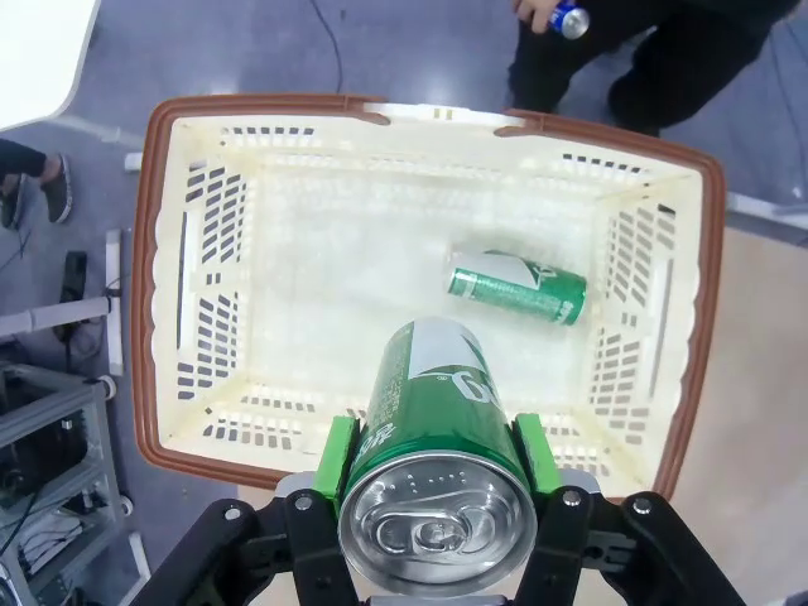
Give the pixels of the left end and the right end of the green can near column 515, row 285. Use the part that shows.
column 447, row 268 and column 583, row 303
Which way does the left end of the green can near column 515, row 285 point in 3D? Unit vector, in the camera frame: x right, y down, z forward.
[-0.97, -0.23, 0.02]
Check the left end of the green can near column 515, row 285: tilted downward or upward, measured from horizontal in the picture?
up
